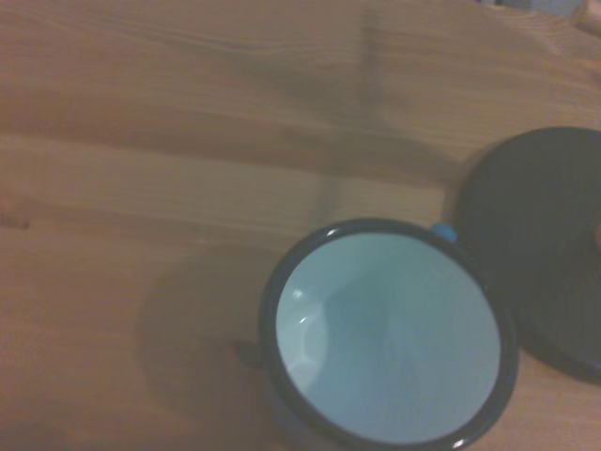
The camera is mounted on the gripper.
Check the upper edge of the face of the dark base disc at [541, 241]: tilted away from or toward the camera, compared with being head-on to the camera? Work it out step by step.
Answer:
Normal (right, down, forward): [0.08, -0.48, -0.87]
Result: Away from the camera.
